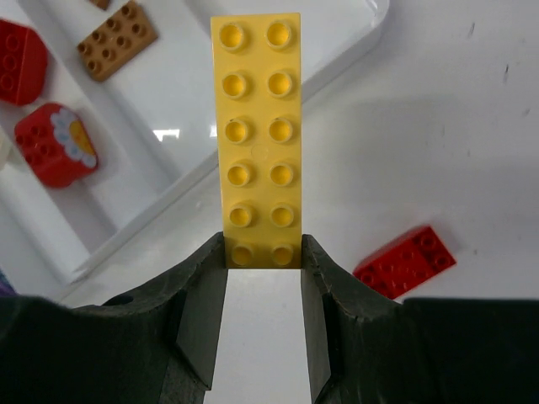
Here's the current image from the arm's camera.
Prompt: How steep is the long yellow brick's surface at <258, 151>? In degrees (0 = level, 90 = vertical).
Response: 10°

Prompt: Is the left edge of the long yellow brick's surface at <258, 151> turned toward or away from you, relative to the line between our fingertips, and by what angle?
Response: away from me by 4°

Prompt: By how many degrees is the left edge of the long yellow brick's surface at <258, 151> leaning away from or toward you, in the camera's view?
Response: away from me by 7°

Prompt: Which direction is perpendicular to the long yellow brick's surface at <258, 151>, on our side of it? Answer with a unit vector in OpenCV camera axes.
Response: x=-0.09, y=0.25, z=-0.96

